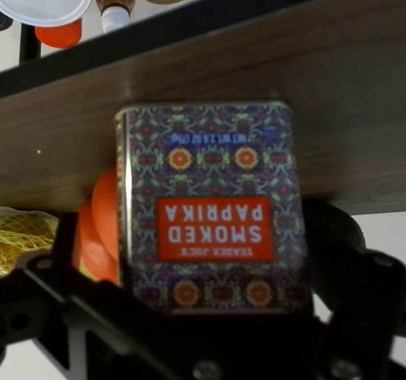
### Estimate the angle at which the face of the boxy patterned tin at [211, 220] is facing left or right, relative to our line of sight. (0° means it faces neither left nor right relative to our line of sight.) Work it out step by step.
Normal (right, down, forward): [0.20, -0.25, -0.95]
Result: 13 deg right

